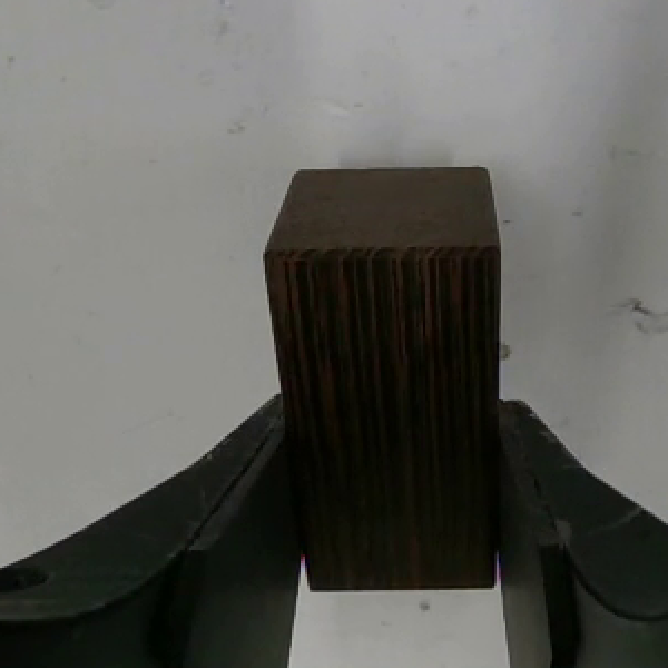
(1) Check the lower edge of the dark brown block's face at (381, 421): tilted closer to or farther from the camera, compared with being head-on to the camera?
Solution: farther
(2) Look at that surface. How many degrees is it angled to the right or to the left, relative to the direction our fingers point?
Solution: left by 2°
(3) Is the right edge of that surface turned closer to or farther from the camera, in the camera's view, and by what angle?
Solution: closer by 6°
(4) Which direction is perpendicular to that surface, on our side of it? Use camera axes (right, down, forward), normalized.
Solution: [-0.14, 0.49, -0.86]
